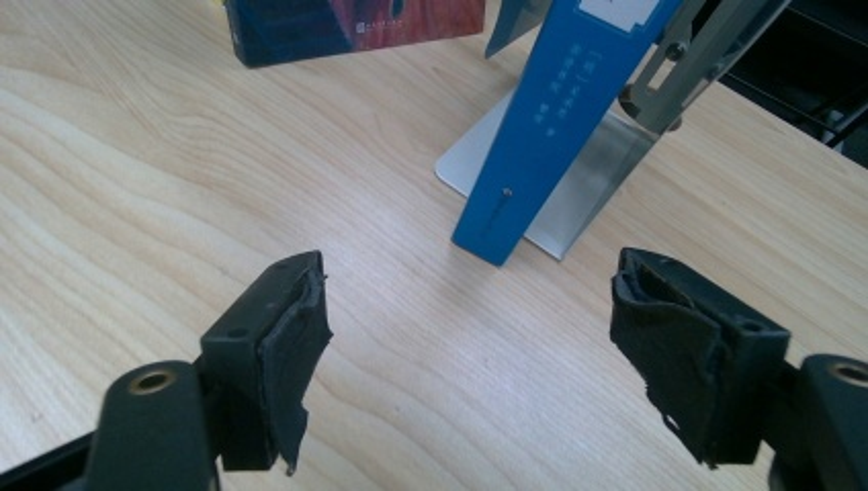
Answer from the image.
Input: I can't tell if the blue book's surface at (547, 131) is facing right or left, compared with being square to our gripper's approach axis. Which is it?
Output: Left
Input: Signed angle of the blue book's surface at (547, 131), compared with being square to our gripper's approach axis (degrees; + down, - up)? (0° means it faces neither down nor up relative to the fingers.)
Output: 35
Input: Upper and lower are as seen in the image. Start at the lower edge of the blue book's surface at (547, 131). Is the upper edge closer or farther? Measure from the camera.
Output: Closer
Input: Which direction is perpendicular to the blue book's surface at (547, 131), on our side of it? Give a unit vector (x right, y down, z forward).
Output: [-0.42, 0.71, -0.56]
